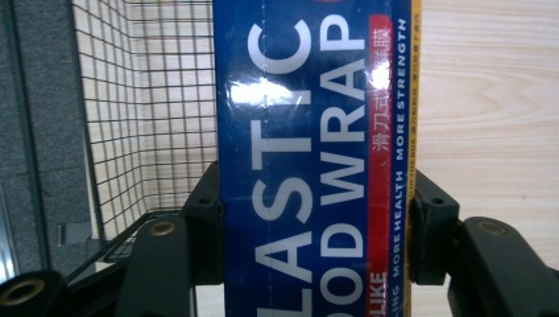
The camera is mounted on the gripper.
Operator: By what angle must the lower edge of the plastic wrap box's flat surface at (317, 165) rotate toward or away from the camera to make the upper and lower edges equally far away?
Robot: turn it toward the camera by 8°
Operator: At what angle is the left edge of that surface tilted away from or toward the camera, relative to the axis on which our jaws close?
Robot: away from the camera by 3°
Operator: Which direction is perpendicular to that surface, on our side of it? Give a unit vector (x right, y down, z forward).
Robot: (-0.05, 0.11, -0.99)
